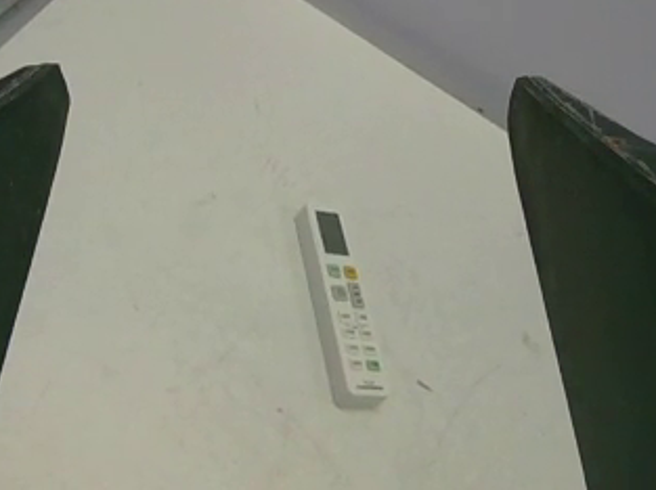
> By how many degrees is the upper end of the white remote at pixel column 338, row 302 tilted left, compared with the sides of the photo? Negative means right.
14
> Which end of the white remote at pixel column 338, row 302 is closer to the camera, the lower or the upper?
lower
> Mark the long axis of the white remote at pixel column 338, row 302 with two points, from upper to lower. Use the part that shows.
column 313, row 204 and column 365, row 409
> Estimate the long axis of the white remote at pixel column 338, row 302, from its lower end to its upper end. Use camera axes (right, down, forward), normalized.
x=-0.22, y=-0.85, z=0.48
